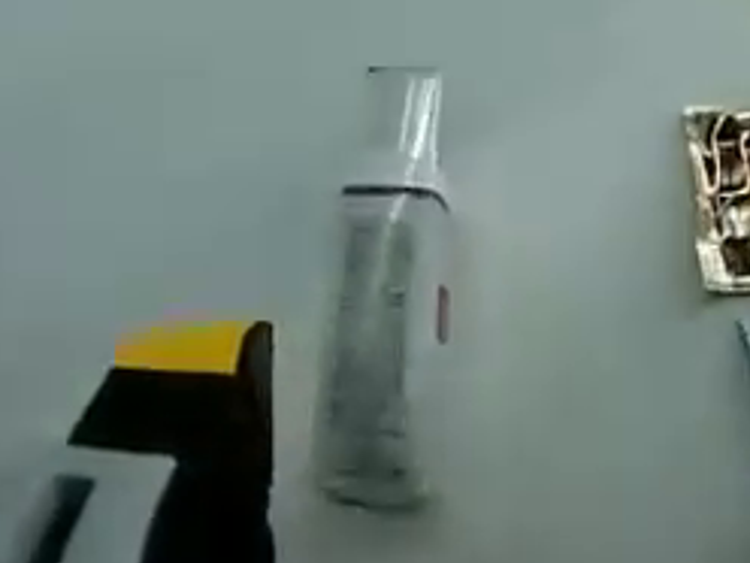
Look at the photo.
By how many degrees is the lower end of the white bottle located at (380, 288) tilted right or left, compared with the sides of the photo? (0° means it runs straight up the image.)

Left by 7 degrees.

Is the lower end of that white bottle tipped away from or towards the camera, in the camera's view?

Towards.

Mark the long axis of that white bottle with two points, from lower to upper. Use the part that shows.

(361, 509) and (414, 65)

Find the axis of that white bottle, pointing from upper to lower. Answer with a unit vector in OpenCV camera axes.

x=-0.14, y=0.96, z=-0.25

